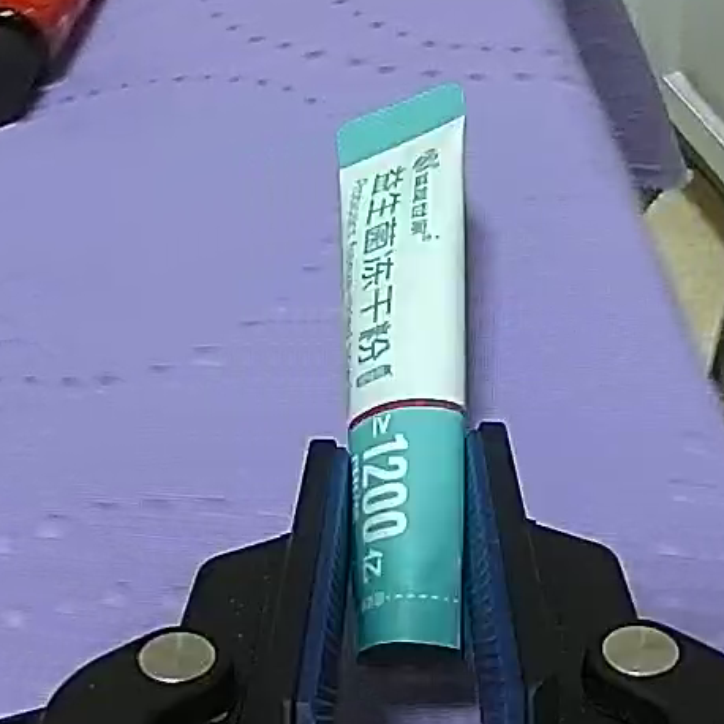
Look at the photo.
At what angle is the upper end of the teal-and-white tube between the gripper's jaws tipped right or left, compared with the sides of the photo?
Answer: 1 degree left
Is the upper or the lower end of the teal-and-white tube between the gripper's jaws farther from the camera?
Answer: upper
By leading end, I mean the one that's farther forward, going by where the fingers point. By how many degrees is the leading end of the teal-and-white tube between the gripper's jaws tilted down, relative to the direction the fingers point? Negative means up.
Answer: -33
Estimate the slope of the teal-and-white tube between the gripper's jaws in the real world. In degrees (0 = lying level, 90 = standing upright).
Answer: 2 degrees
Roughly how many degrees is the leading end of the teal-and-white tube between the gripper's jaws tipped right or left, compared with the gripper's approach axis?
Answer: 1 degree left
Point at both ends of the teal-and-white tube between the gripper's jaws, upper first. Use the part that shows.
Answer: column 398, row 86 and column 410, row 658
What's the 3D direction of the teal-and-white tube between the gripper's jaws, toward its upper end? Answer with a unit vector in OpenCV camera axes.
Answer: x=0.01, y=-0.82, z=0.57
